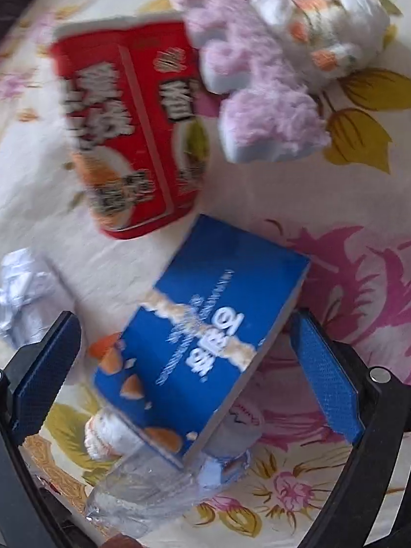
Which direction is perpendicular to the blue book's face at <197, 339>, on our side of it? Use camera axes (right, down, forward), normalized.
x=-0.34, y=-0.32, z=-0.88
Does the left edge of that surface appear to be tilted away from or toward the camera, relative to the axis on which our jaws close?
Away.
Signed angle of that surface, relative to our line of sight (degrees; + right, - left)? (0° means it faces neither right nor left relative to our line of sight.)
-21
